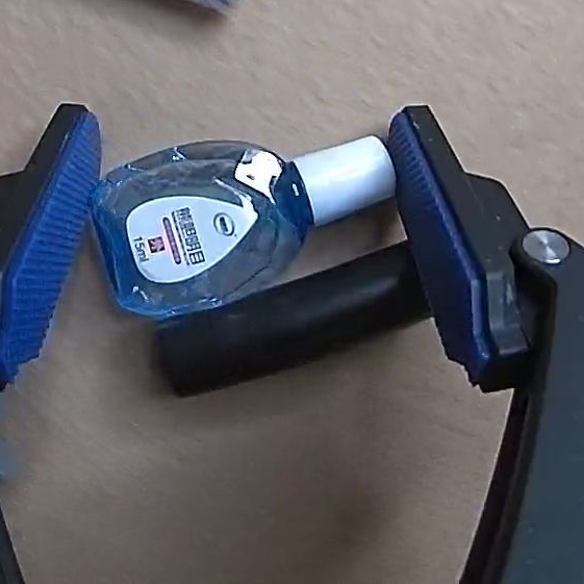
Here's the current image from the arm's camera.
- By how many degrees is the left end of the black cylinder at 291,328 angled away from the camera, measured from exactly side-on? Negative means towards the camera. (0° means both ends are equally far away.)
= 0
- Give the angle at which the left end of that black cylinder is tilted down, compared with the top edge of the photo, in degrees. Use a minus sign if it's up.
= 20
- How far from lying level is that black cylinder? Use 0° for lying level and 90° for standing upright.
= 0°
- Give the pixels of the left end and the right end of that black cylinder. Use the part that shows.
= 157,370 and 421,274
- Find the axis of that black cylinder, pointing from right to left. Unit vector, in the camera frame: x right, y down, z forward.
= x=-0.93, y=0.36, z=-0.03
